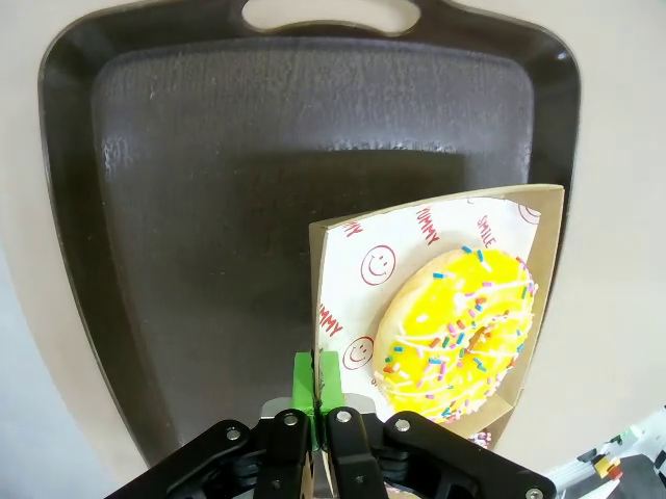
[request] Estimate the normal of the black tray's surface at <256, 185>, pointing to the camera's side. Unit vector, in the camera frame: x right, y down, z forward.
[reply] (0.17, 0.36, -0.92)
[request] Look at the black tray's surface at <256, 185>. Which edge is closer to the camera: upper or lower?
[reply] the upper edge
